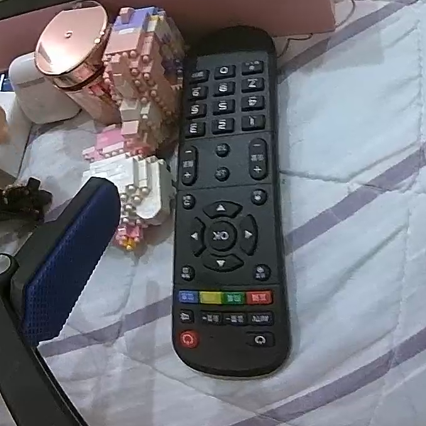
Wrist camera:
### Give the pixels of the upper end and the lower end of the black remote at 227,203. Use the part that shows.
230,26 and 233,378

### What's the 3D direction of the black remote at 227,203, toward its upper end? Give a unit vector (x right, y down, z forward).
[0.02, -0.98, 0.21]

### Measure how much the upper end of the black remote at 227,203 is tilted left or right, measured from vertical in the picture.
0°.

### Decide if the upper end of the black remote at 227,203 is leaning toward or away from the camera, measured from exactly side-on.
Away.

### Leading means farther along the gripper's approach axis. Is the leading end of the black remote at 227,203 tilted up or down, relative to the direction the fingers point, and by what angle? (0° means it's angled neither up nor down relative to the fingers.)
43° up.

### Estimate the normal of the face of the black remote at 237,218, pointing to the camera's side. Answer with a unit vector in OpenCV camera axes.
[-0.39, -0.21, -0.90]

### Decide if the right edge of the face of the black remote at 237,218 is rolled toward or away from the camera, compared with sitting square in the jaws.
Toward.

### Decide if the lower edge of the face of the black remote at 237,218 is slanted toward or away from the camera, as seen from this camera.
Toward.

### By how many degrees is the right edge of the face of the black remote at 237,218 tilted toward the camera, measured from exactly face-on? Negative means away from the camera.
20

